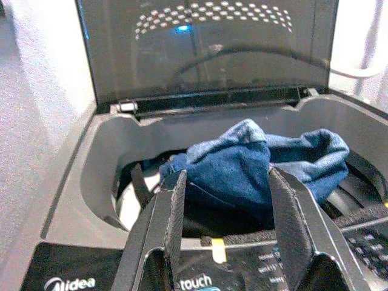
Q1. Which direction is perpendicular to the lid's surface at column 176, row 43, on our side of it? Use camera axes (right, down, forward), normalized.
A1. (0.19, 0.44, -0.88)

